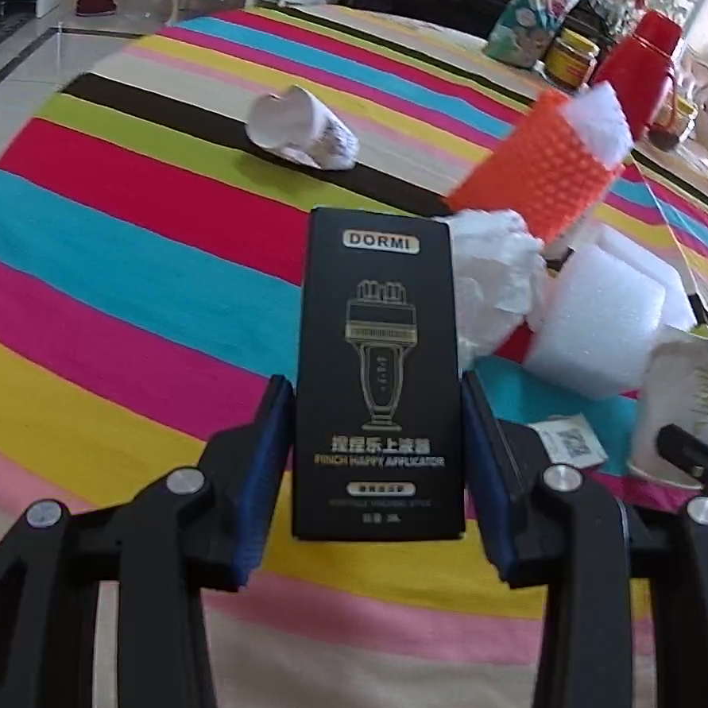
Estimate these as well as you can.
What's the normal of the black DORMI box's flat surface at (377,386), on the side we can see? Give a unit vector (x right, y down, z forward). (0.14, -0.23, -0.96)
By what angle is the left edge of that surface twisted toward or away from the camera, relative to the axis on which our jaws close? toward by 9 deg
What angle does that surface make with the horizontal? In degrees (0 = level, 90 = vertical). 25 deg
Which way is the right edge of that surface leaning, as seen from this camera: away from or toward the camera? away
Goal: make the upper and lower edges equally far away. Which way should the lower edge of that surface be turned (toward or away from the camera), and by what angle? turn it away from the camera by 10 deg
